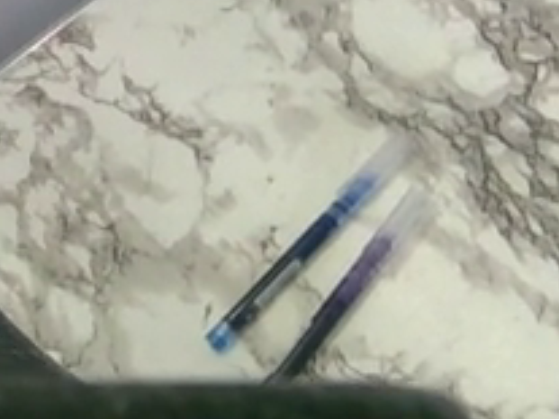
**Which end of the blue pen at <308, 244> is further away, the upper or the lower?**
The upper end

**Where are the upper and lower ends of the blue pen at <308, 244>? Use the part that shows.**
<408, 138> and <211, 346>

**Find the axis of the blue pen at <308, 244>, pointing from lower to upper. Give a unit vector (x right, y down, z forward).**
x=0.64, y=-0.70, z=0.32

